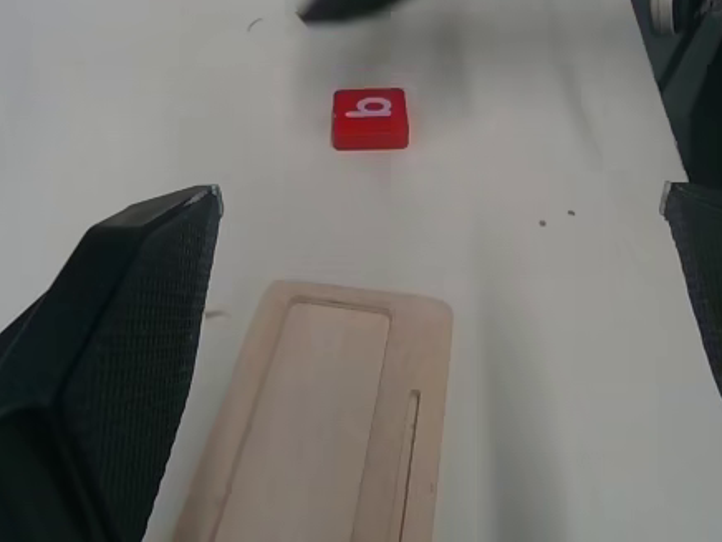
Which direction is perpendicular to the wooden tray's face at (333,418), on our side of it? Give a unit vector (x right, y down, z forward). x=-0.04, y=-0.64, z=-0.77
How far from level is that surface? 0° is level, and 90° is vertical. 1°
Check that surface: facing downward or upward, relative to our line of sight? up
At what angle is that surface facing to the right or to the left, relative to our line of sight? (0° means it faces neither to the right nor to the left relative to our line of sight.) 5° left
